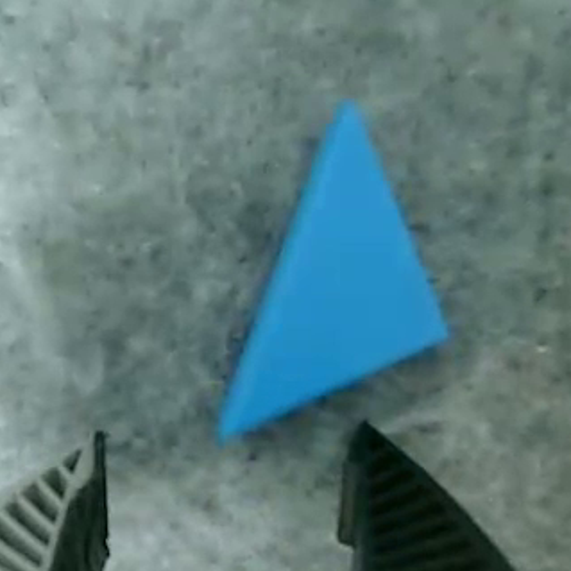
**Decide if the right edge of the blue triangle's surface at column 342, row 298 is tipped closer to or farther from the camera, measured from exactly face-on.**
farther

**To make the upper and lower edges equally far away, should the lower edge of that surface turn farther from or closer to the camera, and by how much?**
turn it 9° closer to the camera

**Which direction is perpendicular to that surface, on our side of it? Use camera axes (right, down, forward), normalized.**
x=0.11, y=0.14, z=-0.98

